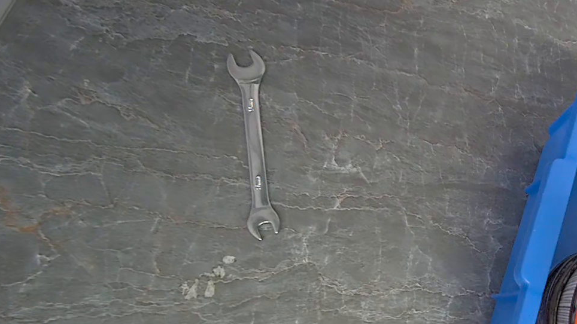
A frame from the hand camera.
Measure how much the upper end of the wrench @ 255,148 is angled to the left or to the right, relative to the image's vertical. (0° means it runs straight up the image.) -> 6° to the left.
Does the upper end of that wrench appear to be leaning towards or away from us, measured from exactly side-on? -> Away from us.
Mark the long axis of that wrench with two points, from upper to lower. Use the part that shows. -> 245,49 and 264,239
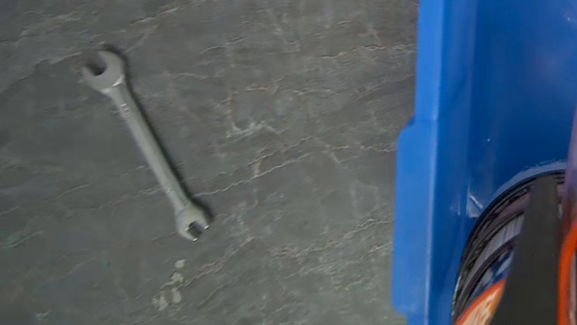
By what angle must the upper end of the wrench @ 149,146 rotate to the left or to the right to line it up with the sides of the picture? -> Turn it 30° to the right.
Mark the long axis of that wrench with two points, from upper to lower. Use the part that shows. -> 95,52 and 200,236
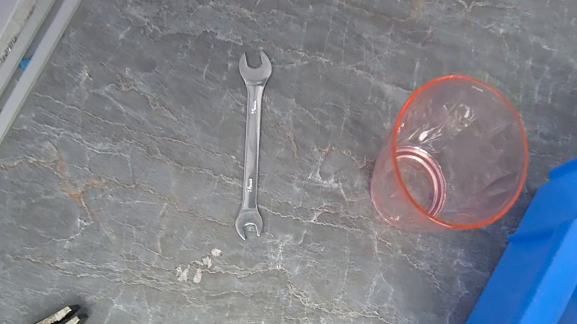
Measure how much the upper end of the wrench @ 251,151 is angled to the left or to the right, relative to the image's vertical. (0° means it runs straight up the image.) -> 3° to the right.
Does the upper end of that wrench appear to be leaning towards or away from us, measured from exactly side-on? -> Away from us.
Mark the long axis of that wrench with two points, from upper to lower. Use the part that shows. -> 256,49 and 247,240
